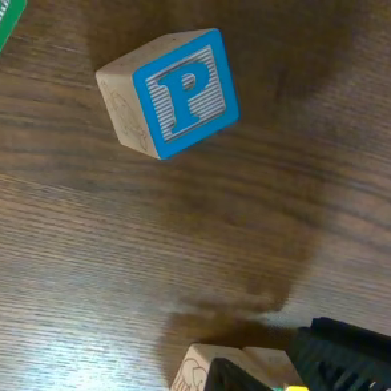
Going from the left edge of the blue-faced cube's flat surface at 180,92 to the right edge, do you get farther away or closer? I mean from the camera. farther away
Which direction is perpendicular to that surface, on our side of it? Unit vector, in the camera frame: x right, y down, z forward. (0.53, 0.28, -0.80)
